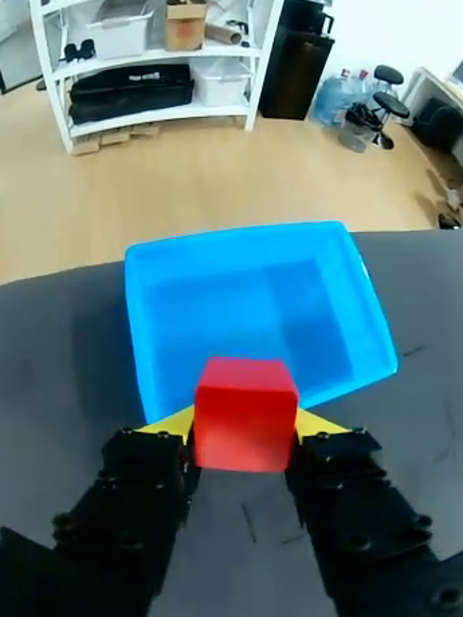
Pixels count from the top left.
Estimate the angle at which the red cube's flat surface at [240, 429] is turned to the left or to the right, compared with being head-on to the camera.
Left by 1 deg.

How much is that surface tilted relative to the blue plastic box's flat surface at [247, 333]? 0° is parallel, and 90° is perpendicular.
23 deg.

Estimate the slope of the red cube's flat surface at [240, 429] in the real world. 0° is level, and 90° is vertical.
24 deg.

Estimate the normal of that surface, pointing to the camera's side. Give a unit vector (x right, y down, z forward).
[-0.04, 0.03, -1.00]

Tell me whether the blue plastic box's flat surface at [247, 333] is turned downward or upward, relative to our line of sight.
Up.

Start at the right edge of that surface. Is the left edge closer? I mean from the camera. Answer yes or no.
Yes.

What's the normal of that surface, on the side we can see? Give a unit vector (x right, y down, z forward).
[0.14, -0.32, -0.94]

